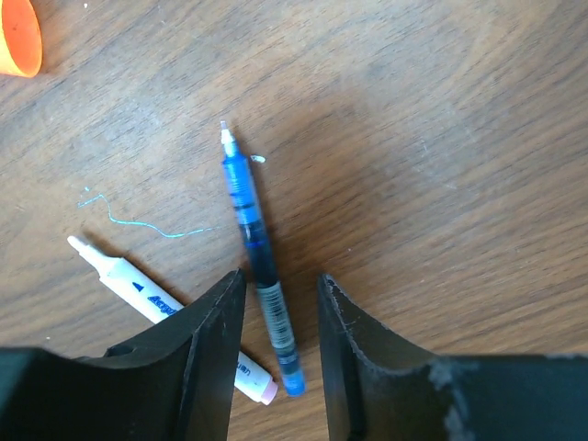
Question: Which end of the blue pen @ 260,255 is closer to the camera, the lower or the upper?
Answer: upper

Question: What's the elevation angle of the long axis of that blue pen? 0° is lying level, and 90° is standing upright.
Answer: 1°

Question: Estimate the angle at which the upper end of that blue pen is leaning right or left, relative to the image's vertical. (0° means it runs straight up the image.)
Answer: 15° left

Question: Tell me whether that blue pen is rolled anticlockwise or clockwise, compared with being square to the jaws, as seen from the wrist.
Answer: anticlockwise

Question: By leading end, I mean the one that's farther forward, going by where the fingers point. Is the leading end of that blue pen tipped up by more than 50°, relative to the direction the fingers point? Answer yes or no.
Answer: yes

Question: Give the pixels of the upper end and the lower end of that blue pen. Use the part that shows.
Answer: 224,121 and 298,395

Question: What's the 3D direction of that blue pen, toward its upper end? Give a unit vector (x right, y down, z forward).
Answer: x=-0.22, y=-0.93, z=-0.28

